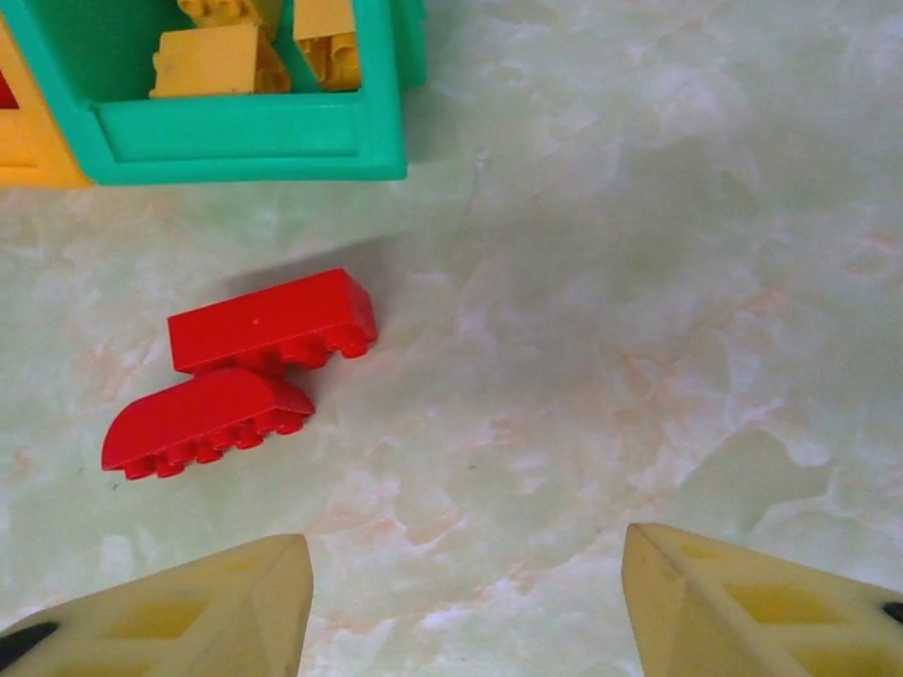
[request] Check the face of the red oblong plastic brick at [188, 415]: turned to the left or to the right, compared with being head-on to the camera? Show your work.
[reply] Normal (right, down, forward): x=-0.13, y=-0.19, z=-0.97
Result: Left.
